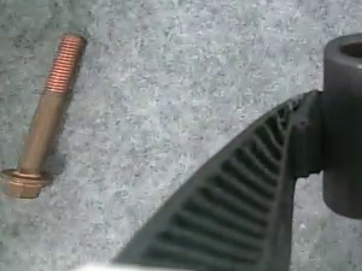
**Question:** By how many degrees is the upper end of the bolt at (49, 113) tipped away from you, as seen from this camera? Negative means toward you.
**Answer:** -7

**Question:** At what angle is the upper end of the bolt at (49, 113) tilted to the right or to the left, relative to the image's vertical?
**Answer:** 19 degrees right

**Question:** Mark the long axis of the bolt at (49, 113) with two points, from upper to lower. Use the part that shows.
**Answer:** (77, 35) and (19, 197)

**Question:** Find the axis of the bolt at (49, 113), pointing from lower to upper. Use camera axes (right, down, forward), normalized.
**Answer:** x=0.26, y=-0.96, z=-0.11

